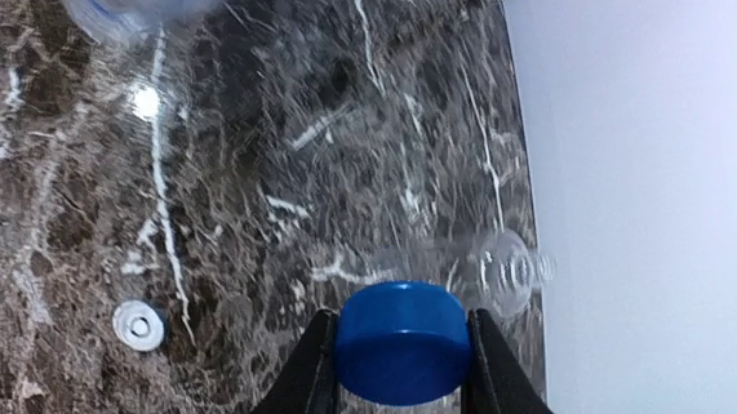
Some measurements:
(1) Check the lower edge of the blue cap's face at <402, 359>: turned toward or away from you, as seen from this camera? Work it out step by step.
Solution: Normal (right, down, forward): [-0.04, 0.47, -0.88]
Result: away
